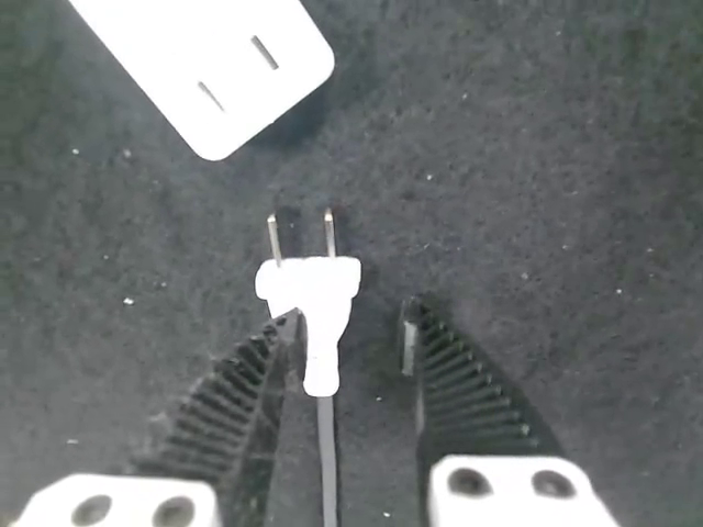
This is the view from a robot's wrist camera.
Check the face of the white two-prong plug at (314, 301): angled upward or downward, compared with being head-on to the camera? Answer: Down
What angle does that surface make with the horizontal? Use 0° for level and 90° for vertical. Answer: 12°
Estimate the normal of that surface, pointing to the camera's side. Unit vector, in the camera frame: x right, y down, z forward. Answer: [-0.03, 0.26, -0.97]
